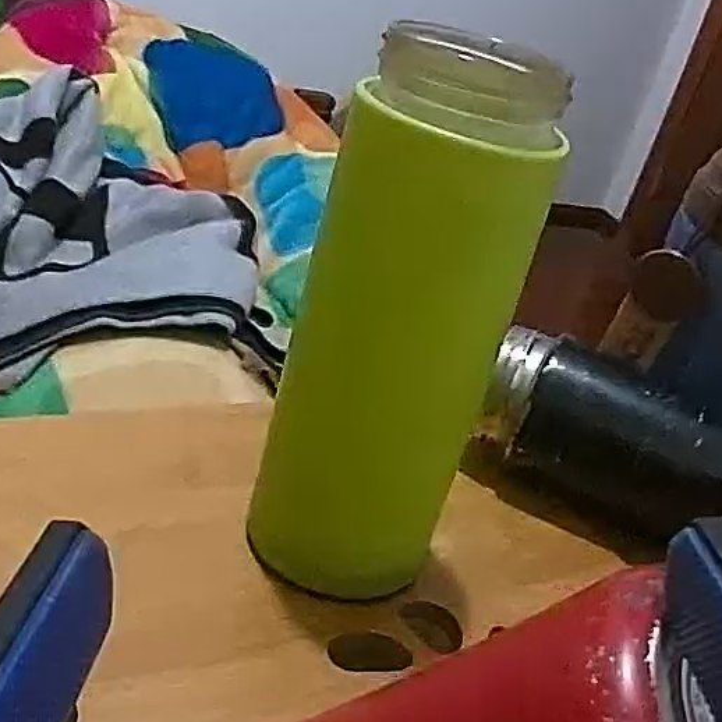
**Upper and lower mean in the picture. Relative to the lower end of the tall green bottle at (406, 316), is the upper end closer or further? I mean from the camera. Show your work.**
Ends: upper (492, 39); lower (318, 592)
Axis, lower to upper (right, down, forward): [0.25, -0.84, -0.49]
Result: Closer

